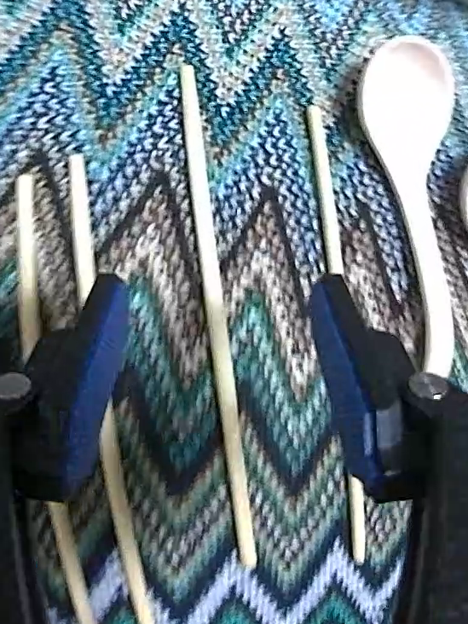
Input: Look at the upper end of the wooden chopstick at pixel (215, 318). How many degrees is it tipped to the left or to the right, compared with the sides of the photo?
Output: to the left by 7 degrees
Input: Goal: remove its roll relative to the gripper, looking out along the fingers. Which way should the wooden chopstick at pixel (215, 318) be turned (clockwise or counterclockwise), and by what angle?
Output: turn it clockwise by 8 degrees
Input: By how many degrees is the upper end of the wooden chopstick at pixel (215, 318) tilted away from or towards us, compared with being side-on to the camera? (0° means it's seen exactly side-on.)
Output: towards us by 9 degrees
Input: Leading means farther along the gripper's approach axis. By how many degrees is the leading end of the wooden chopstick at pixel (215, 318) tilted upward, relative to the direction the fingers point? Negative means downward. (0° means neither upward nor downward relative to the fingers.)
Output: 63
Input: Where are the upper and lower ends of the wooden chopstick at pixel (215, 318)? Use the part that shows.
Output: (185, 64) and (249, 568)
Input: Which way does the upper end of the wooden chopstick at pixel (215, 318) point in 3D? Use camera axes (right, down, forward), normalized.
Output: [-0.12, -0.99, -0.11]
